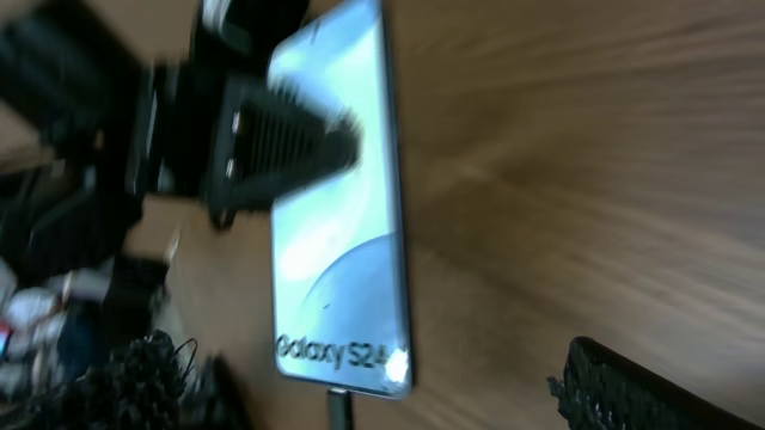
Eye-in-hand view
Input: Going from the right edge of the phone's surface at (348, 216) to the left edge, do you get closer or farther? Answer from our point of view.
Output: farther
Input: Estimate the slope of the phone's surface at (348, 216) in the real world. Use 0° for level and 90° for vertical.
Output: 16°
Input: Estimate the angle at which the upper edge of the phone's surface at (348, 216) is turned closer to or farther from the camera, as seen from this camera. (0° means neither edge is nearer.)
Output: farther from the camera by 3°
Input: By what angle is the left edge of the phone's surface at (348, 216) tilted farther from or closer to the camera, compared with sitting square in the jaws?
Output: farther from the camera by 38°
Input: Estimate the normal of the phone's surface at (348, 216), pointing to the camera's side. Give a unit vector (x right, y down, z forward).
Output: (-0.61, -0.05, -0.79)
